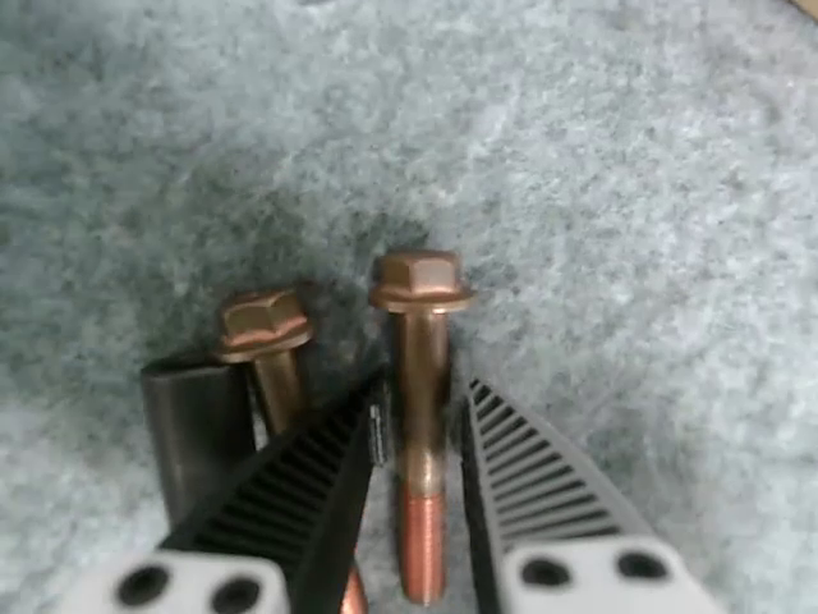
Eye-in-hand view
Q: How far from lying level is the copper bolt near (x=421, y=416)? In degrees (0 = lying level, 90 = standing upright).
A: 8°
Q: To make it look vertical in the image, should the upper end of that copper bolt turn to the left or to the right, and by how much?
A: 0°
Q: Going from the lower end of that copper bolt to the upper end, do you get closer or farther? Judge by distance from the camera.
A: closer
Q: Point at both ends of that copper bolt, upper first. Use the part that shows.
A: (x=420, y=249) and (x=423, y=604)
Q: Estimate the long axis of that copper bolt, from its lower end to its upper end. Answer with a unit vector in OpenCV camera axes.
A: (-0.01, -0.96, -0.27)
